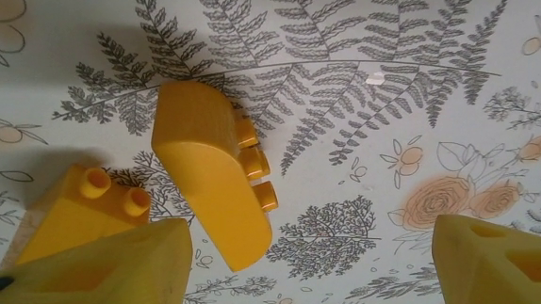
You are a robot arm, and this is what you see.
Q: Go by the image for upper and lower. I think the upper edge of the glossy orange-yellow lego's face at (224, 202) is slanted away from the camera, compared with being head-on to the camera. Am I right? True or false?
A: False.
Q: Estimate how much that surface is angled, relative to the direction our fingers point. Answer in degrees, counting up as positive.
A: -8
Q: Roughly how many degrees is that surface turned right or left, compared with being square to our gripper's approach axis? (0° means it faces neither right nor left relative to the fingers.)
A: Right by 13°.
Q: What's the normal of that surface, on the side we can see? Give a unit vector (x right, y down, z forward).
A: x=0.16, y=0.65, z=-0.75
